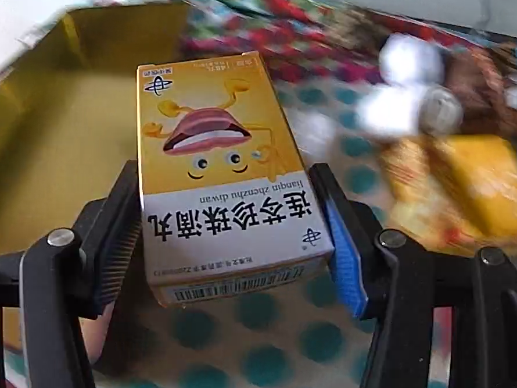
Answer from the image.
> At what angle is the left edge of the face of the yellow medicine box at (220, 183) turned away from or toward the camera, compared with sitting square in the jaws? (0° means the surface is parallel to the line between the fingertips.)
1° away
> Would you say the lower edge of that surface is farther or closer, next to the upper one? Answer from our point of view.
closer
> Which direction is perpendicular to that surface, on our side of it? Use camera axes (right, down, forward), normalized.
(0.06, -0.47, -0.88)
